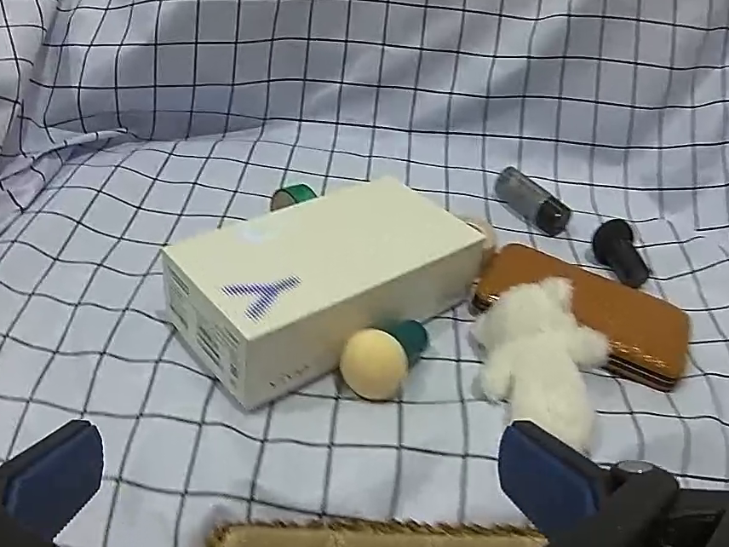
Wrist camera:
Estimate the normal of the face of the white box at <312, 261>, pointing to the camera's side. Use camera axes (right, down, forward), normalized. [0.14, -0.80, -0.59]
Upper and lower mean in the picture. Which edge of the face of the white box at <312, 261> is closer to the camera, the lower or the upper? The lower edge
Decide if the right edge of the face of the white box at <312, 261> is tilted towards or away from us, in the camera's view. Away from us
